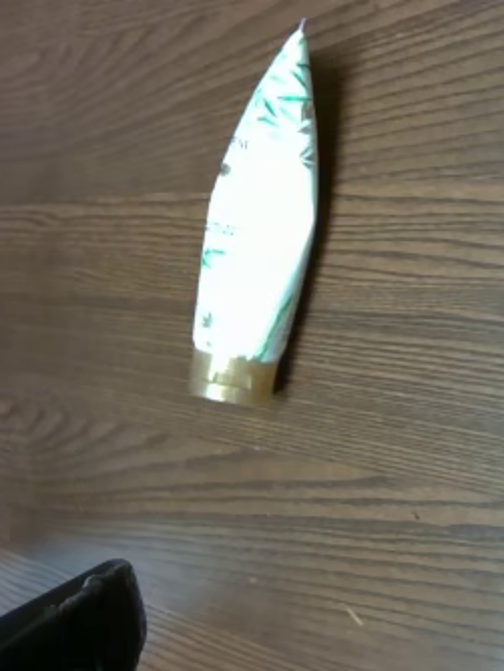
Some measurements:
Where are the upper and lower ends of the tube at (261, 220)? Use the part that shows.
(300, 24) and (225, 402)
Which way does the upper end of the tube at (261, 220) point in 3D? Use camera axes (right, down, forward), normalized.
[0.19, -0.97, -0.13]
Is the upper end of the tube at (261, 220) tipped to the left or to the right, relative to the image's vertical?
right
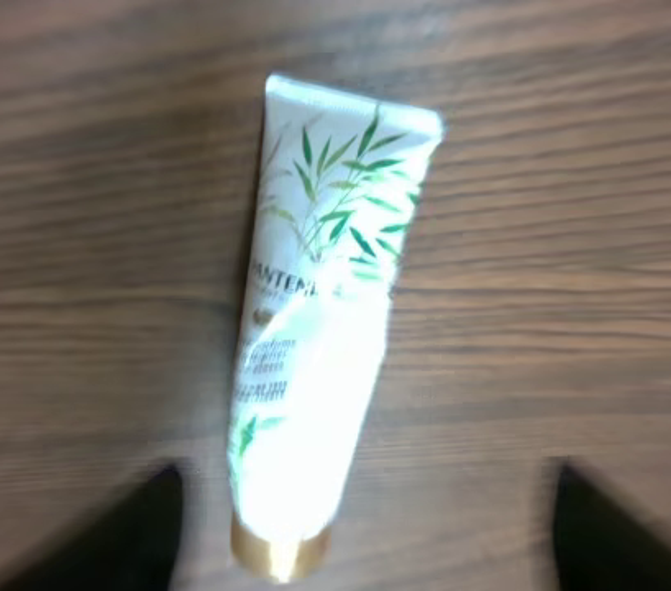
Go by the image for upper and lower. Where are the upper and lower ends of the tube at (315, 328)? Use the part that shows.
(354, 90) and (274, 581)
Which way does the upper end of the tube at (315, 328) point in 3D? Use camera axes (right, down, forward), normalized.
[0.16, -0.92, -0.35]
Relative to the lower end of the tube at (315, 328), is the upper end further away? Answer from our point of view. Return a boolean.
false
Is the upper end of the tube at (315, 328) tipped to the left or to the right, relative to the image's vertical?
right
